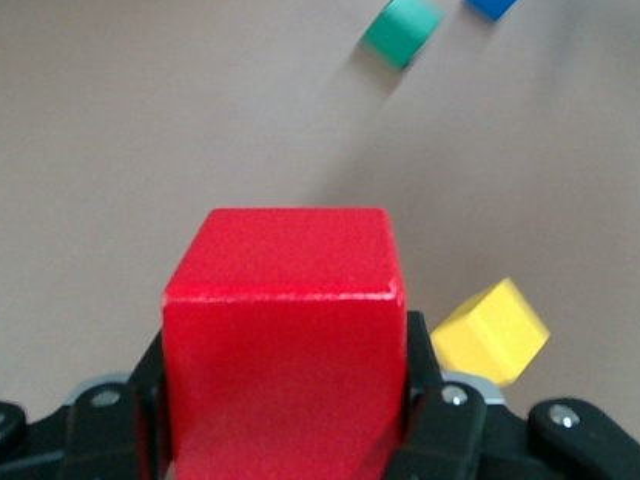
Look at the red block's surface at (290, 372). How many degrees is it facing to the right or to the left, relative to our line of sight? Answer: 4° left
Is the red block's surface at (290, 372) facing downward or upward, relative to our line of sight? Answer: Down
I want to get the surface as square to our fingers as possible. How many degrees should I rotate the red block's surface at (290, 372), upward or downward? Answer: Turn it 3° up
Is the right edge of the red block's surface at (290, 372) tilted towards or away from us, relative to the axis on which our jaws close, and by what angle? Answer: 0°
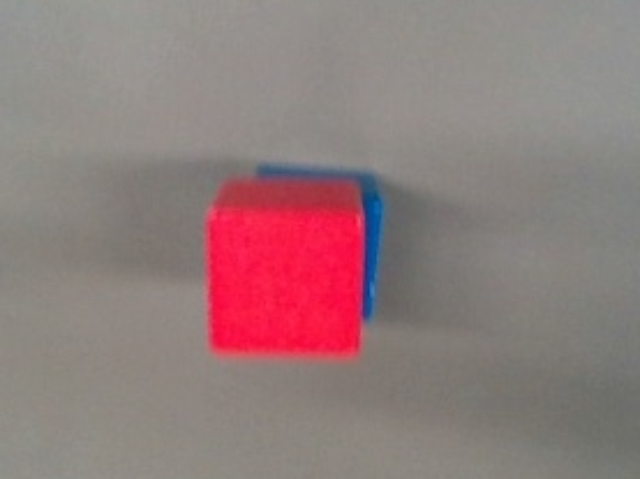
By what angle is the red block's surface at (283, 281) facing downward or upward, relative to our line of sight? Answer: 18° down
